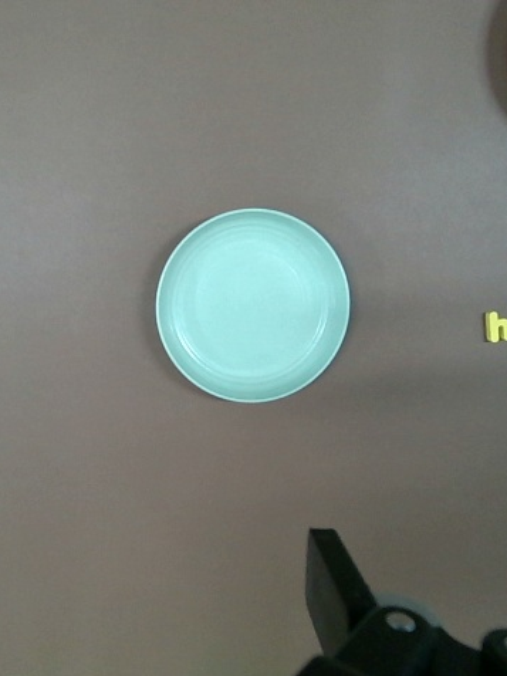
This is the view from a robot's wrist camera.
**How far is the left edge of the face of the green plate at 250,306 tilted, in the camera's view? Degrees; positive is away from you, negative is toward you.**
-7

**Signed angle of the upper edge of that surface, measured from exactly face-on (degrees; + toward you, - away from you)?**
5

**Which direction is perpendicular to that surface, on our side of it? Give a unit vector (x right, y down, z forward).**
(0.13, 0.14, -0.98)

